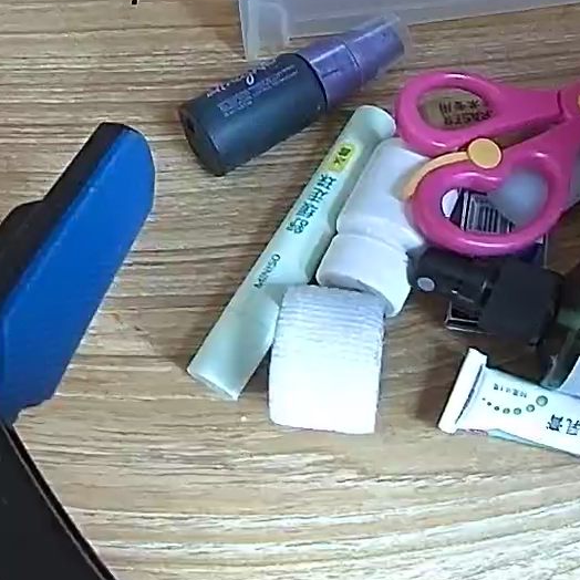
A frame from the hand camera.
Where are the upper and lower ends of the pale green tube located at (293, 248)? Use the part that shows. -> (377, 106) and (209, 388)
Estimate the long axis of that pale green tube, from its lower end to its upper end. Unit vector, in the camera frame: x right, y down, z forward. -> (0.47, -0.83, 0.31)
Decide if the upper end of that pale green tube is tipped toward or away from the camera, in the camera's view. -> Away from the camera
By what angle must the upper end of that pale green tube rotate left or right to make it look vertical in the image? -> Turn it 31 degrees left
